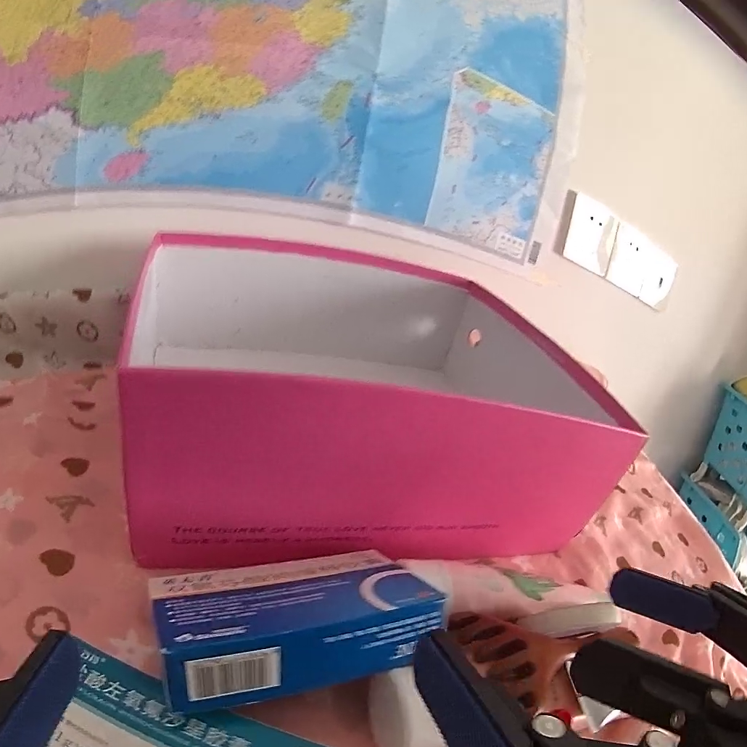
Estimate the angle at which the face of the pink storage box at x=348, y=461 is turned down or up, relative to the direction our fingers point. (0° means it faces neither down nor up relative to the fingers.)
down by 31°
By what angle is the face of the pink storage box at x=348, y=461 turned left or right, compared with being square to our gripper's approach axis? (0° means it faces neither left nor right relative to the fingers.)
right by 7°
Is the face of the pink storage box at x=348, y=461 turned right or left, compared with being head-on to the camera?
right
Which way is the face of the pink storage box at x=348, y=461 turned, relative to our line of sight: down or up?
down
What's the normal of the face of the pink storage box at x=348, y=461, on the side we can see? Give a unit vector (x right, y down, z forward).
x=0.32, y=0.49, z=-0.81
